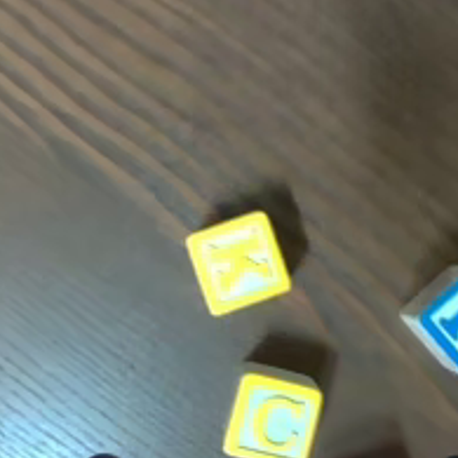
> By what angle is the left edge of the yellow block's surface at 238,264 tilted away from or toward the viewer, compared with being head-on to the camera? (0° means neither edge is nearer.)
0 deg
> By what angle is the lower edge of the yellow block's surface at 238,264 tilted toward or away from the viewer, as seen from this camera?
0 deg
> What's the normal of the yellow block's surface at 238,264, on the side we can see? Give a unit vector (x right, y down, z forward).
(-0.01, -0.05, -1.00)
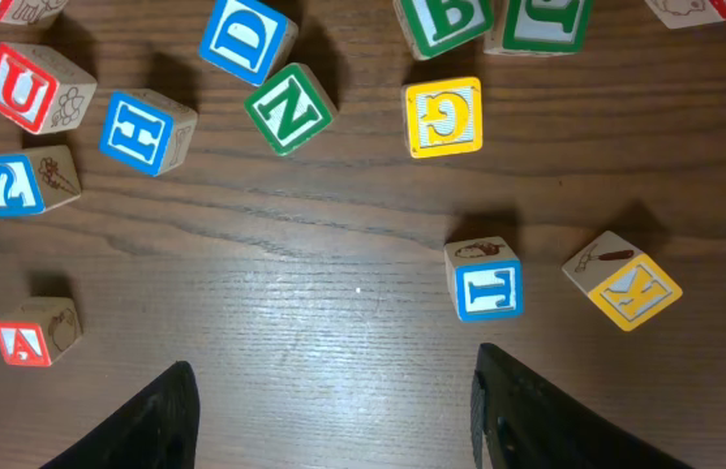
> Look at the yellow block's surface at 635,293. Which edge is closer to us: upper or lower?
upper
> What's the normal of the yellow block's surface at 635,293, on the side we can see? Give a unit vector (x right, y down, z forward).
(-0.02, 0.35, -0.94)
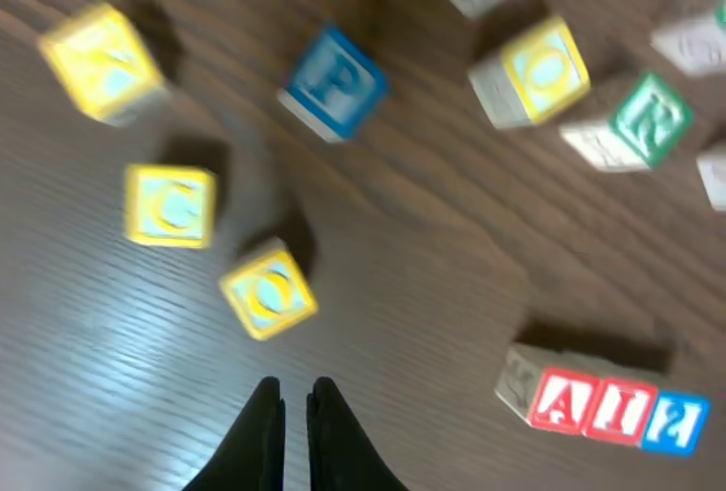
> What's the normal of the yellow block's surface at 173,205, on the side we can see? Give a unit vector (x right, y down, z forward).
(0.24, 0.20, -0.95)
